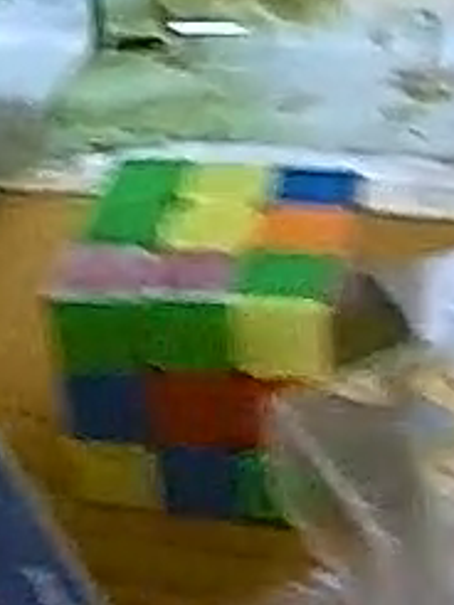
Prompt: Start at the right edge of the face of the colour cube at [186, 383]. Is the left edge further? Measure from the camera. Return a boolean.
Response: true

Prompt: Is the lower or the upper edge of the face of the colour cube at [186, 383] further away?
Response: lower

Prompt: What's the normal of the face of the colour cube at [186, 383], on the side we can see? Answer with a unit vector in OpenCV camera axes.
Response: [-0.18, 0.55, -0.82]

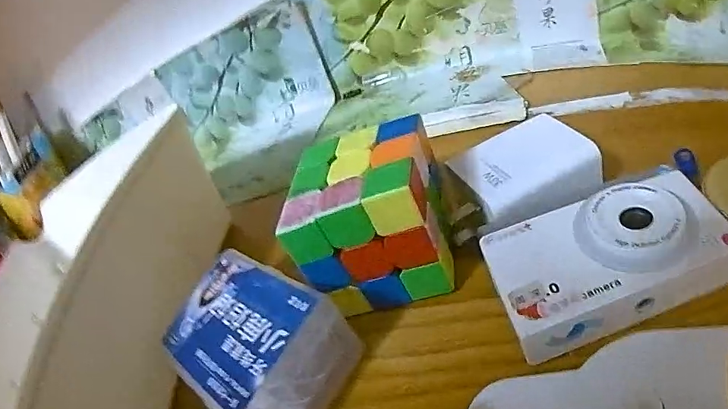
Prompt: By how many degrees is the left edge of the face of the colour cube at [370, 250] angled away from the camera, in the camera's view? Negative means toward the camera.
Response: 6

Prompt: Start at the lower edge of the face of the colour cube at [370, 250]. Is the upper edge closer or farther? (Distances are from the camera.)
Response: closer

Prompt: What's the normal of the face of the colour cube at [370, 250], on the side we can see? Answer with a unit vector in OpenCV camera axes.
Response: [-0.11, 0.61, -0.79]

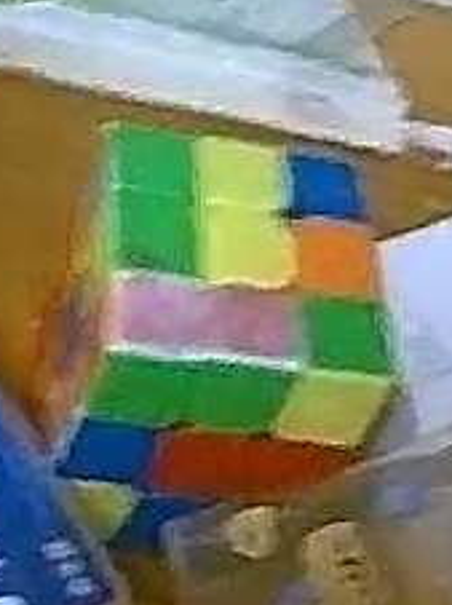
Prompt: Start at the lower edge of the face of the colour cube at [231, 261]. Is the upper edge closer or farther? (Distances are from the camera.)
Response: farther

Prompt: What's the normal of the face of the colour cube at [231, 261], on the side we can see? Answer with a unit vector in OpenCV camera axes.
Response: [0.31, -0.65, -0.70]

